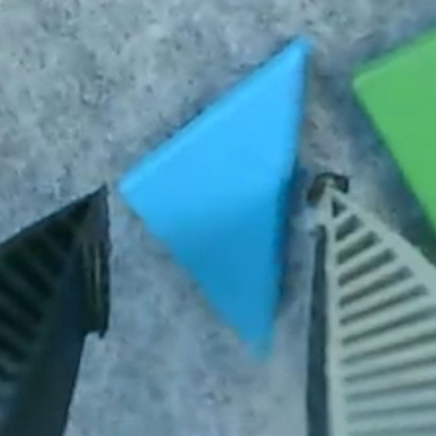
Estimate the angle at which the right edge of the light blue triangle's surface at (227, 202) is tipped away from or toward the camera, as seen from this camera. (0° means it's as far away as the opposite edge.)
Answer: 7° toward
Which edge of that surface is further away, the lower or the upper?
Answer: lower
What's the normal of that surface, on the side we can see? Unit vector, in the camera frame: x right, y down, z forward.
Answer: [-0.13, 0.26, -0.96]
